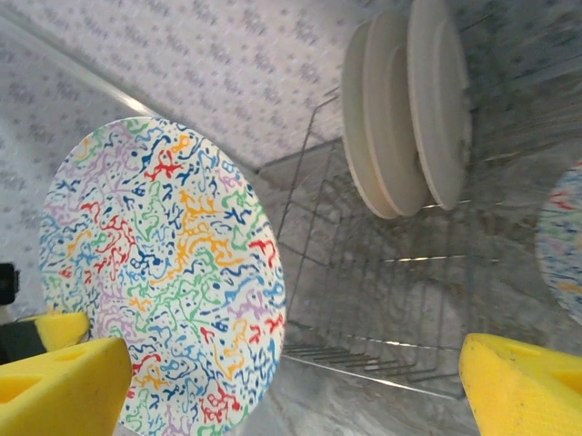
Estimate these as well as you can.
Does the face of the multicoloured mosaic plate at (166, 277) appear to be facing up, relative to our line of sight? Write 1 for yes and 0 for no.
0
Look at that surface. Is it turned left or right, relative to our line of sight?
Left
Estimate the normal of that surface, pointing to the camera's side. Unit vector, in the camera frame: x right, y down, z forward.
[-0.43, 0.10, -0.90]
